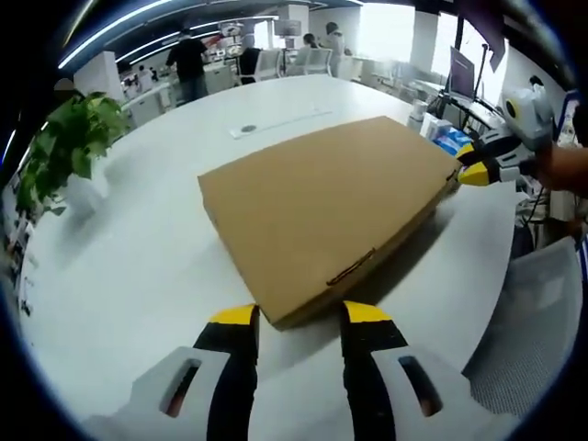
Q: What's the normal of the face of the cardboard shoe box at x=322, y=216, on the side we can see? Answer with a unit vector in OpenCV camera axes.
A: x=-0.03, y=-0.61, z=-0.79
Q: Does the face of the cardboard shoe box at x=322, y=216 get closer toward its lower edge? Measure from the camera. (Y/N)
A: Y
